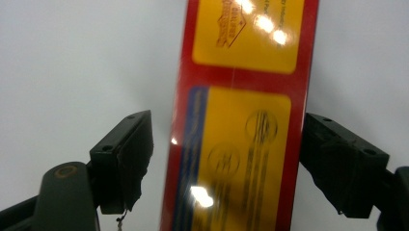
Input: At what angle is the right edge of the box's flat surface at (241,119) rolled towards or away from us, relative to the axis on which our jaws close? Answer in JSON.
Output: {"direction": "towards", "degrees": 3}
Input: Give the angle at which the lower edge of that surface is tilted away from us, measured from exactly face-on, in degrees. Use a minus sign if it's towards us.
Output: 2
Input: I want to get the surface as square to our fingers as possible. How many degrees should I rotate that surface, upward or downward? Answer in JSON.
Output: {"turn": "down", "degrees": 17}
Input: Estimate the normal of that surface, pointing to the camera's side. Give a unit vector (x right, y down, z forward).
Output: [-0.05, 0.02, -1.00]
